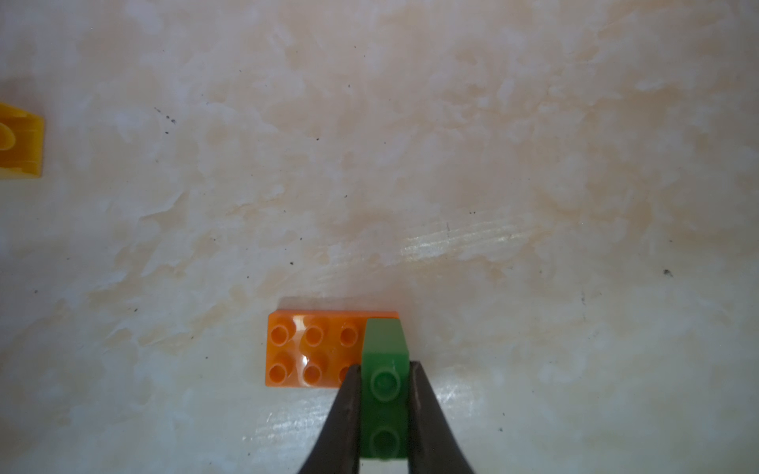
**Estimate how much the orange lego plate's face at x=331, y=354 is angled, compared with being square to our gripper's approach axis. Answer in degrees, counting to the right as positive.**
-2

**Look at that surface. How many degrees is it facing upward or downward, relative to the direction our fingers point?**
upward by 35°

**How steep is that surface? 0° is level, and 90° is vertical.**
3°

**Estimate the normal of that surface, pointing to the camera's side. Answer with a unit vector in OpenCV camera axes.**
(-0.05, -0.11, -0.99)

